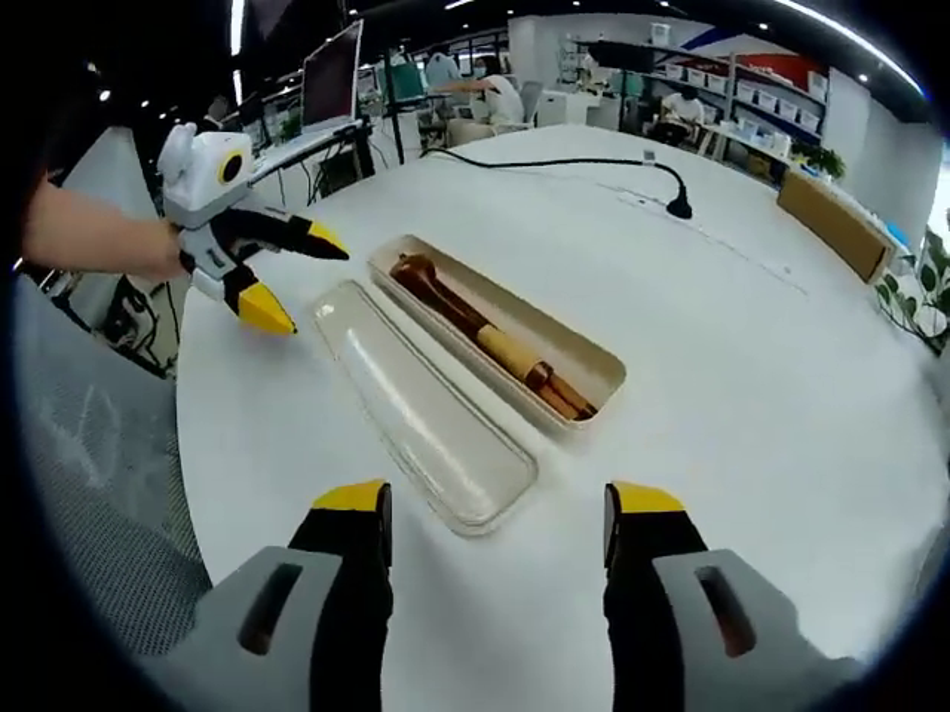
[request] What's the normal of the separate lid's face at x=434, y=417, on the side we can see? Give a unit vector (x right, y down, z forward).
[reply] x=-0.12, y=-0.63, z=-0.76
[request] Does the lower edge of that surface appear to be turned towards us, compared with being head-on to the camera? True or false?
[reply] true
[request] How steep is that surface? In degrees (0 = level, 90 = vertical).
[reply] 0°
